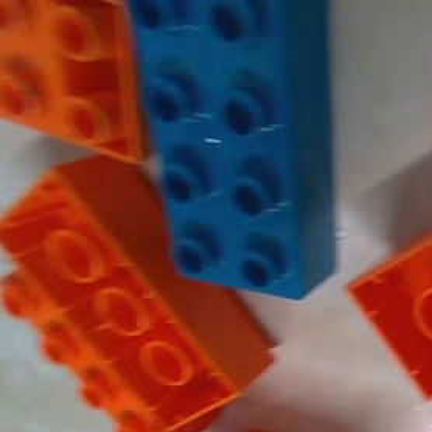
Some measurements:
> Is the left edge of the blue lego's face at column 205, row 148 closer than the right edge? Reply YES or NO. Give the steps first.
Normal (right, down, forward): [-0.54, 0.31, -0.78]
Result: NO
